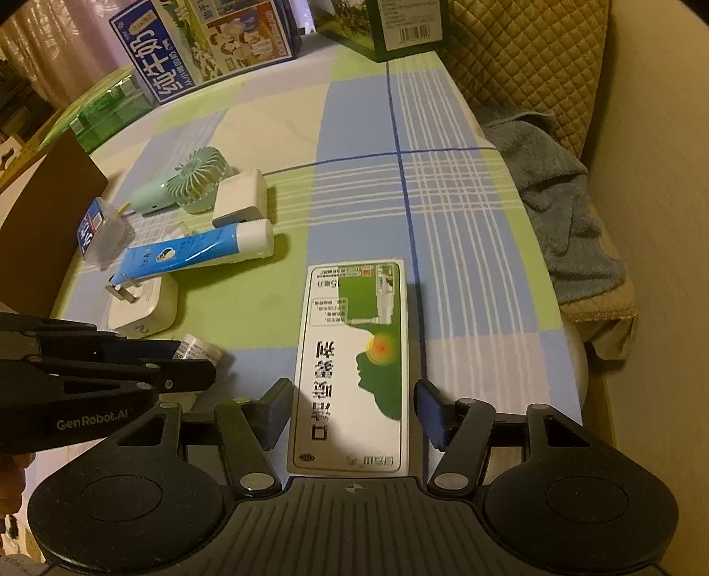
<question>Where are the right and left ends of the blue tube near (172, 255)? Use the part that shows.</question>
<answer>(240, 238) and (106, 275)</answer>
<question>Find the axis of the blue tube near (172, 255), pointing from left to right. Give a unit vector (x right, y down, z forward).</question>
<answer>(0.99, -0.15, -0.07)</answer>
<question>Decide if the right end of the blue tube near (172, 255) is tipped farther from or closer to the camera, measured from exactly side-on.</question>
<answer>closer to the camera</answer>
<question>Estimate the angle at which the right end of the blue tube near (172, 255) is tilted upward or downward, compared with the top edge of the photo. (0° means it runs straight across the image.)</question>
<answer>upward by 15°</answer>
